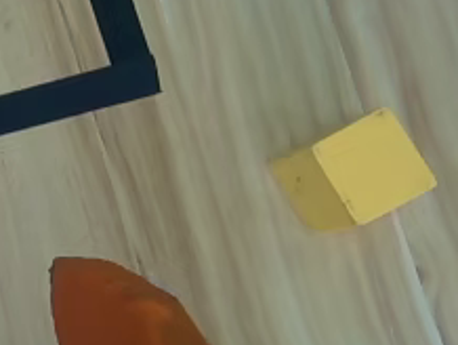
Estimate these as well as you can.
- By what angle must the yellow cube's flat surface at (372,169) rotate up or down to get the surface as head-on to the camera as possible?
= turn it down by 11 deg
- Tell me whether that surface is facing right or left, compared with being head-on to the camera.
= right
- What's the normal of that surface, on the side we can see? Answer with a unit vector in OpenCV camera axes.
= x=0.37, y=-0.17, z=-0.91
